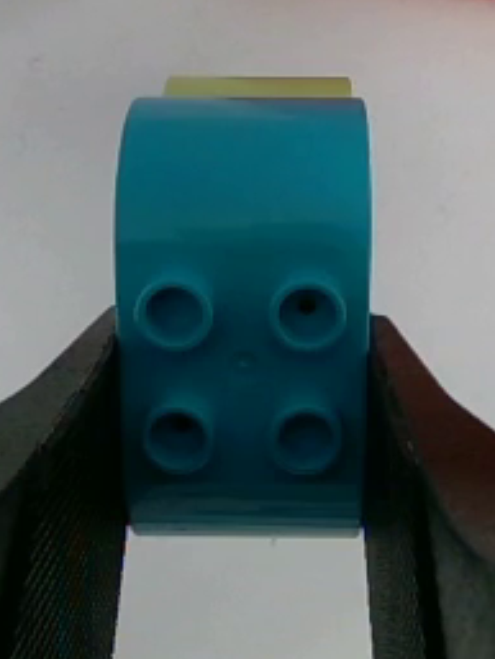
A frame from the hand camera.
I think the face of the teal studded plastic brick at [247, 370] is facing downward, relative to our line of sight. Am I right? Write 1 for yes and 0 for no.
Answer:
1
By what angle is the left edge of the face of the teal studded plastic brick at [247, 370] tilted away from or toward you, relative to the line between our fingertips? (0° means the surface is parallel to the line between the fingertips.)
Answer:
1 degree toward
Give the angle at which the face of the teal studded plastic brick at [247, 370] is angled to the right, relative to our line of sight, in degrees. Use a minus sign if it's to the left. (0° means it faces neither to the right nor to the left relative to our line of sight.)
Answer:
-2
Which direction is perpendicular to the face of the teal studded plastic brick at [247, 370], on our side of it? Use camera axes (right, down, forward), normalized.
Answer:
x=-0.04, y=0.32, z=-0.95
